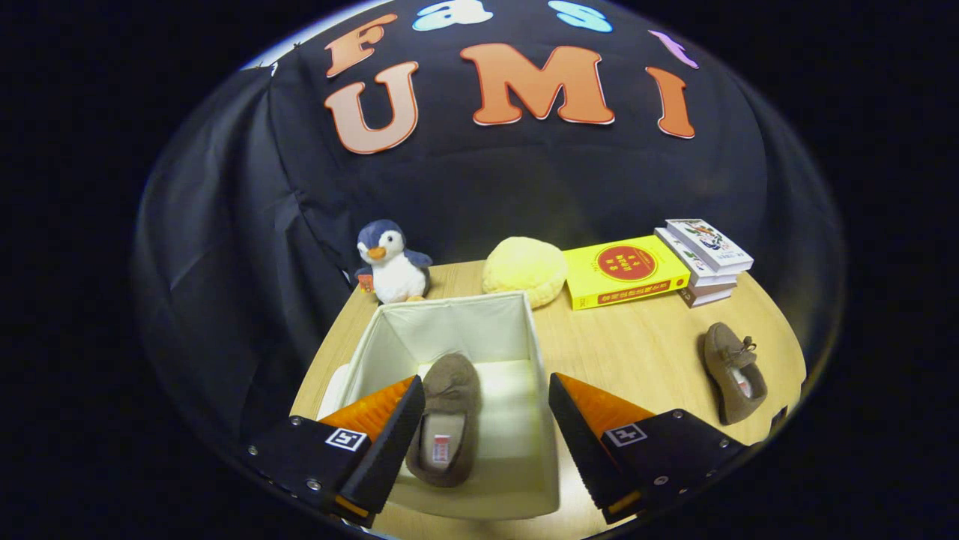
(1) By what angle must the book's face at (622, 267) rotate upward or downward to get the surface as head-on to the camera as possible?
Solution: Turn it 51 degrees downward
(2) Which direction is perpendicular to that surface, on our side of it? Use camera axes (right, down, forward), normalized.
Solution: (-0.32, -0.77, -0.56)
